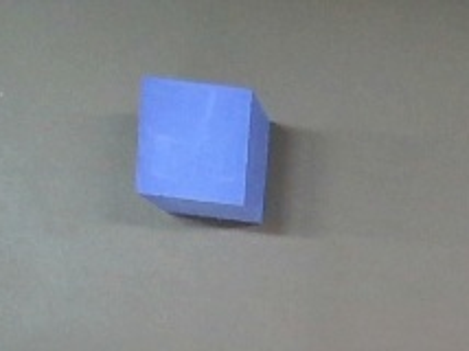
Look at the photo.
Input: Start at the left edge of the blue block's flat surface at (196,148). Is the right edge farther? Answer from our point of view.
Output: No.
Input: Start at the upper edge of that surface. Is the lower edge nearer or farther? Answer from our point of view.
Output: Nearer.
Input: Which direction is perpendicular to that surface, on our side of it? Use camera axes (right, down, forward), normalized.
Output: [-0.17, -0.20, -0.97]
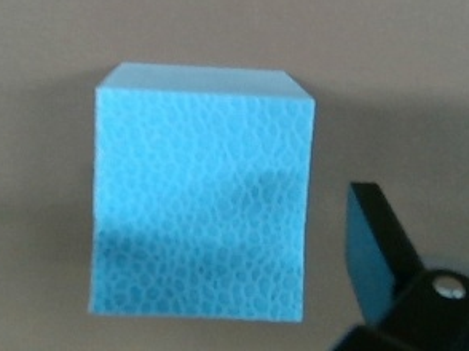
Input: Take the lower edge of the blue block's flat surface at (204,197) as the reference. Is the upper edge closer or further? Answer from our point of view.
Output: Closer.
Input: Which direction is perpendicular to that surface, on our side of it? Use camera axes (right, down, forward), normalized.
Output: [0.07, 0.30, -0.95]
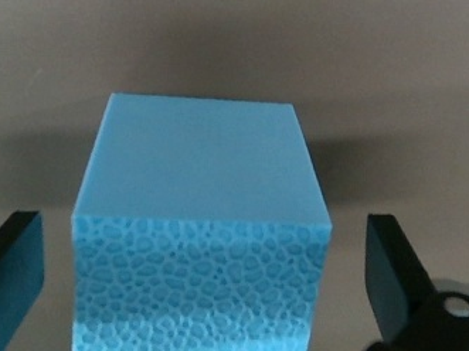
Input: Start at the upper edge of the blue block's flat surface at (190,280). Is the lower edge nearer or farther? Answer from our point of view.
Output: Farther.
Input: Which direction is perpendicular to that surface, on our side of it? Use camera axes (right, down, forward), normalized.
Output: [0.08, 0.53, -0.85]
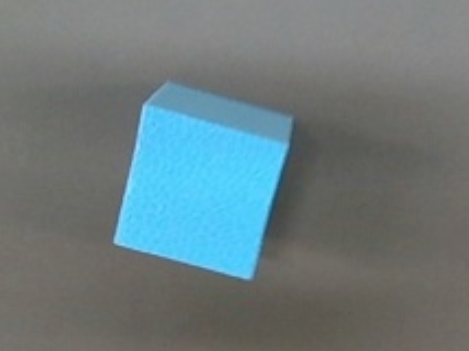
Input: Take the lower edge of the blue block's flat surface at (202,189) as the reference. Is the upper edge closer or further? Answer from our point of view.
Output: Closer.
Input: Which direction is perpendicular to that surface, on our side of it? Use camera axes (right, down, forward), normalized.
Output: [-0.08, 0.27, -0.96]
